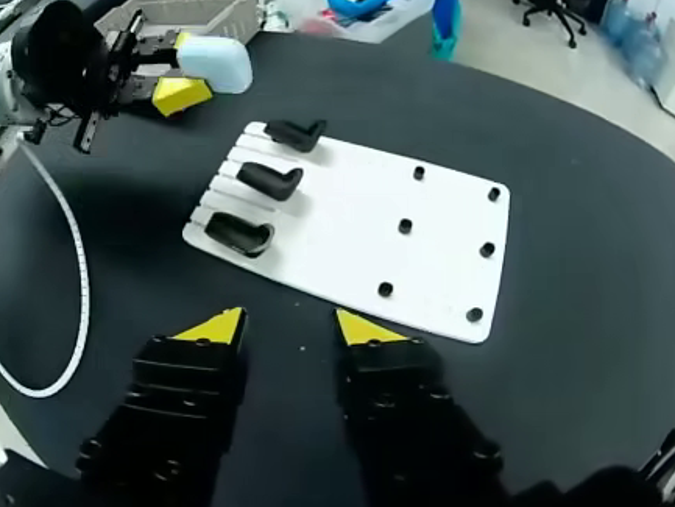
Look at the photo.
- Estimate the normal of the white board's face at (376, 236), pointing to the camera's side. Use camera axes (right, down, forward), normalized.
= [-0.03, -0.35, -0.93]
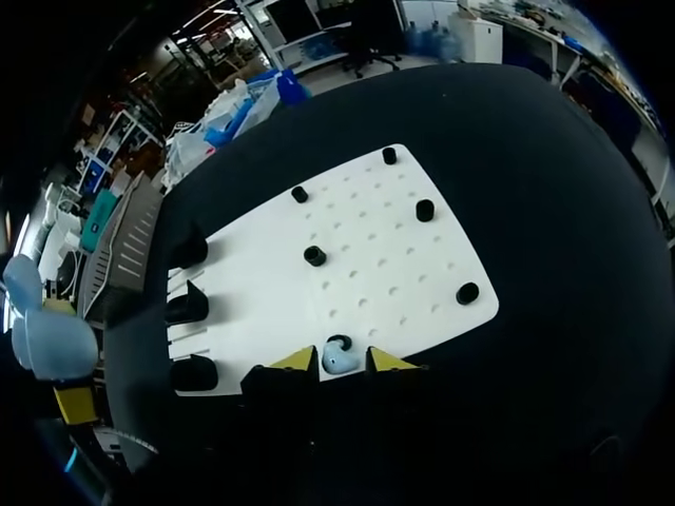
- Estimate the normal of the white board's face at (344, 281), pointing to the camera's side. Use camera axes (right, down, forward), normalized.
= [-0.32, -0.38, -0.87]
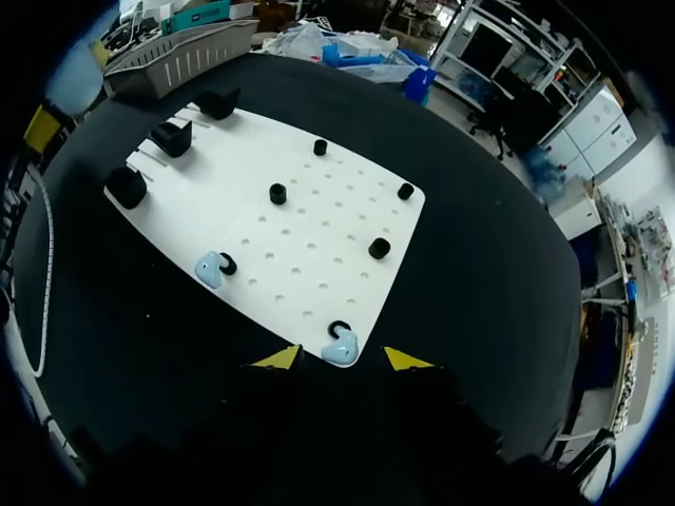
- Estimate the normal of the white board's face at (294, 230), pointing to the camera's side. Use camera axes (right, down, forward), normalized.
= [0.18, -0.35, -0.92]
